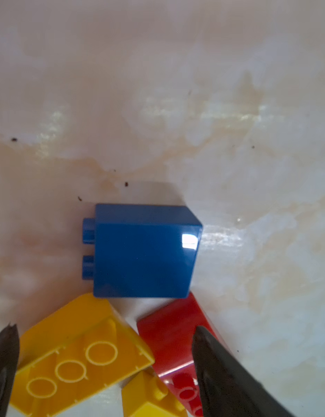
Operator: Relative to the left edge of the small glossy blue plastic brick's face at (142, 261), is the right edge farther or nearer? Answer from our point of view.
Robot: Farther
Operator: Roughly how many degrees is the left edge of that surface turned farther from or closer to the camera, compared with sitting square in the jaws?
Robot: Closer by 1°
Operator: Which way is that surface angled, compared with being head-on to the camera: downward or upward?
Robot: Down
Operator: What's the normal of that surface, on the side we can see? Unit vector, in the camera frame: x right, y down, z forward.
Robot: (0.24, 0.41, -0.88)
